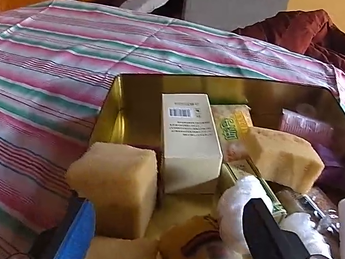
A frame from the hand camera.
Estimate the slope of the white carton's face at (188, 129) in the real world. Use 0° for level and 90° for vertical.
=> 2°
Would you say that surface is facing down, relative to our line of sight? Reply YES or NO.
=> NO
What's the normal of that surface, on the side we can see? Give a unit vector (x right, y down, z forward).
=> x=0.05, y=-0.76, z=-0.65
